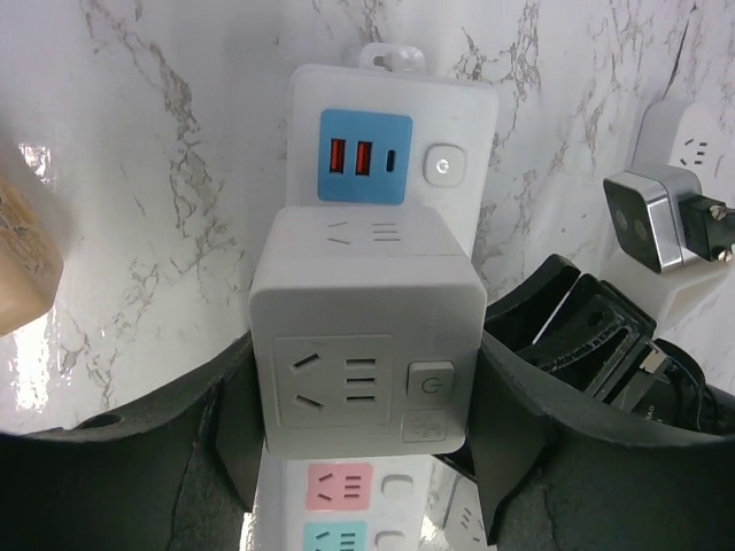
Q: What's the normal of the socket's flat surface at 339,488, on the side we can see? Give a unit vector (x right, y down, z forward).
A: [0.13, 0.43, -0.89]
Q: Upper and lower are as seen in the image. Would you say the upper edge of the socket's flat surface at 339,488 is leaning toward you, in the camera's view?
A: yes
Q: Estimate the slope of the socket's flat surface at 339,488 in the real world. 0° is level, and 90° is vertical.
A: 21 deg
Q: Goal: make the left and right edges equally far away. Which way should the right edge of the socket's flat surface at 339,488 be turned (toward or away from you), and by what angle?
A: turn it toward me by 8 deg
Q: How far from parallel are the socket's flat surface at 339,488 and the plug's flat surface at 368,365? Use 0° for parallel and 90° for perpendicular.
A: 4 deg
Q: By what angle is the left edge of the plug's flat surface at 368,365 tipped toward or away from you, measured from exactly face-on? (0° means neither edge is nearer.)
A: toward by 5 deg
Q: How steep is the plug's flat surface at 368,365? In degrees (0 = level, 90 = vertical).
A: 25 deg
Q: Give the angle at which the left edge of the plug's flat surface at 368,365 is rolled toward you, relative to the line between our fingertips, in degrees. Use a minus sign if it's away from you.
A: 5
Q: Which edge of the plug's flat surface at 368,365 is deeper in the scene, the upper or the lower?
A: lower
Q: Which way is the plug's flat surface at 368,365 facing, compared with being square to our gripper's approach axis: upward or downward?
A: up
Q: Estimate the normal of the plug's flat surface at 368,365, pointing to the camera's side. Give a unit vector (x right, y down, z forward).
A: [0.07, 0.42, -0.90]
